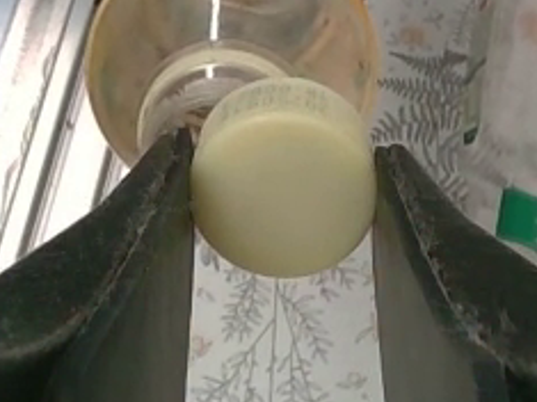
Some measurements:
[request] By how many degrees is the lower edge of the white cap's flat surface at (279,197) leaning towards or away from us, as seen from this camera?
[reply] Away by 27°
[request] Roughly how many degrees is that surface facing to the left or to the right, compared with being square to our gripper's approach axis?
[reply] Right by 2°
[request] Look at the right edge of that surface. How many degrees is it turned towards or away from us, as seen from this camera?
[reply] Away by 1°
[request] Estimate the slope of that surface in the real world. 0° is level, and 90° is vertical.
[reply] 41°
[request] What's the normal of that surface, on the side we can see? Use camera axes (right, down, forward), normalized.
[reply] (0.00, 0.46, -0.89)
